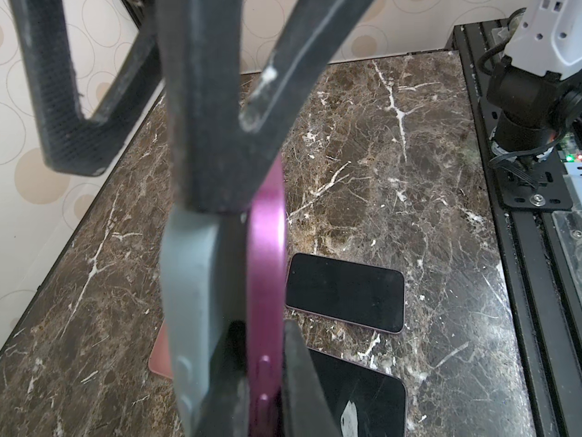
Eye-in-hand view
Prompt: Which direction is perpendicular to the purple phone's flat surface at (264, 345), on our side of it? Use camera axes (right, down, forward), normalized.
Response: x=0.14, y=0.45, z=-0.88

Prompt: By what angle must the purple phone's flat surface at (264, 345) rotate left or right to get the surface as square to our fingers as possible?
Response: Turn it 3 deg left.

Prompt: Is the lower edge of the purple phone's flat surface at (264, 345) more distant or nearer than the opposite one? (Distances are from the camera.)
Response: More distant.

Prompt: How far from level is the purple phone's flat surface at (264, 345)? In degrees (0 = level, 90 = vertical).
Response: 61 deg.

